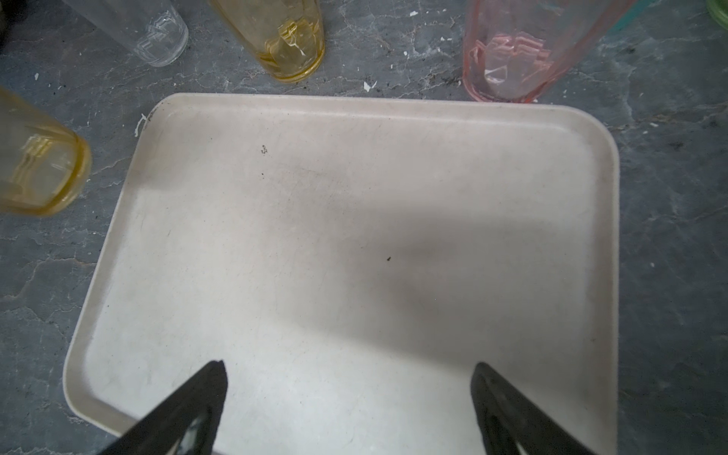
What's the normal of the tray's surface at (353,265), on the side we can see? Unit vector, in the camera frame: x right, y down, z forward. (-0.15, -0.21, -0.97)
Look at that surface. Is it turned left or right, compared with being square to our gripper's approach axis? Left.
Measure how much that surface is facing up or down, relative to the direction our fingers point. 39° up.
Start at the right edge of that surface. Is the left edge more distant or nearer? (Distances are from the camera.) More distant.
